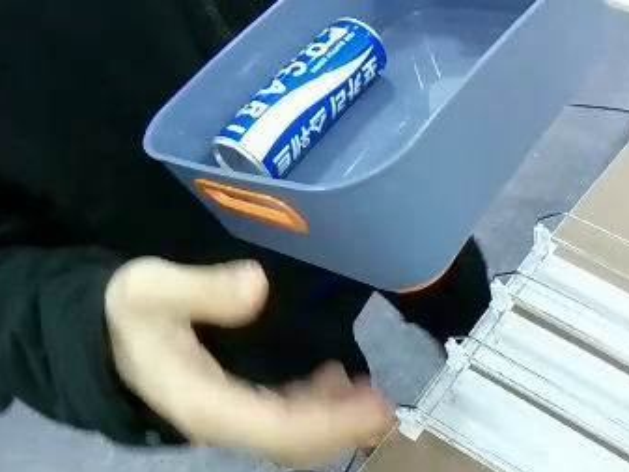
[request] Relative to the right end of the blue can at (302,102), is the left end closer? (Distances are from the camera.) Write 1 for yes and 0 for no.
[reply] 1
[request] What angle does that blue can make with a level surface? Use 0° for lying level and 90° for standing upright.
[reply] 1 degree
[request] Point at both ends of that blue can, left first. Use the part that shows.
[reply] (231,175) and (377,34)
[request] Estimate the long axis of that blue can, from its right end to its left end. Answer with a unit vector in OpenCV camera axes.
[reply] [-0.61, 0.72, -0.33]
